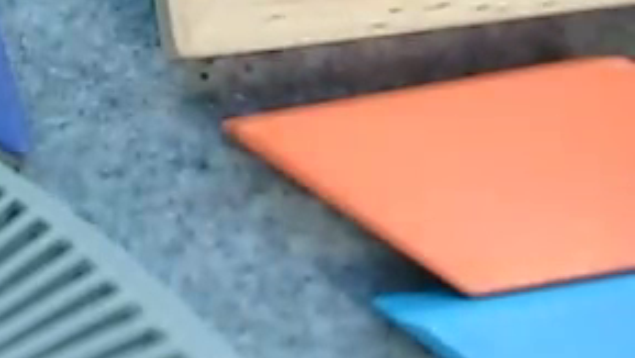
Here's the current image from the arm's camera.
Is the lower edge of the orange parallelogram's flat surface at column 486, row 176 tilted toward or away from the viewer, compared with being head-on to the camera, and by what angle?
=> Away by 6 degrees.
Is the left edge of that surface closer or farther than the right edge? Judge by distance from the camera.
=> Closer.
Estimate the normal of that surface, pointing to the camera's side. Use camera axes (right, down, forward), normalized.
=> [0.28, 0.11, -0.95]
